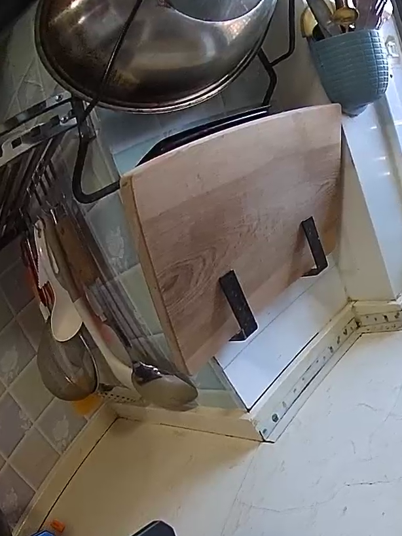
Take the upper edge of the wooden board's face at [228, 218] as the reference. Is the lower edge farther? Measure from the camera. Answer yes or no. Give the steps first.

Normal (right, down, forward): x=0.67, y=0.18, z=-0.73
Result: yes

